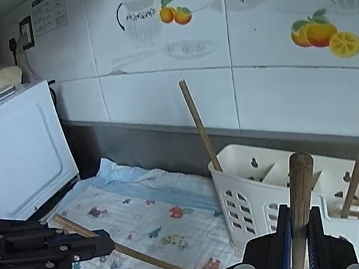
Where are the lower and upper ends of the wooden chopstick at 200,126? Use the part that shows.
220,172 and 181,80
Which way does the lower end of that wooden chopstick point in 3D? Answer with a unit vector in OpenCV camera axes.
(0.41, 0.88, 0.23)
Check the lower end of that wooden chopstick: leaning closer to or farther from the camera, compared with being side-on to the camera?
farther from the camera
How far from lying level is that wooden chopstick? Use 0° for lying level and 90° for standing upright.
76°
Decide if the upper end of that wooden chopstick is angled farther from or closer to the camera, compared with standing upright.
farther from the camera
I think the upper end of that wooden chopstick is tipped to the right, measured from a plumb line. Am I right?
no
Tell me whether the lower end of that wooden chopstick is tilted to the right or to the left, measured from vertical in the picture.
to the right
